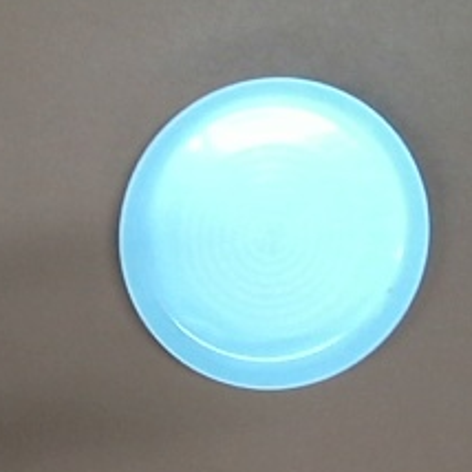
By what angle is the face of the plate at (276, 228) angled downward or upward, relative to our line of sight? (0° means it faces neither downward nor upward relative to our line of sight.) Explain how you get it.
Normal (right, down, forward): (0.07, 0.11, -0.99)
Result: downward by 6°
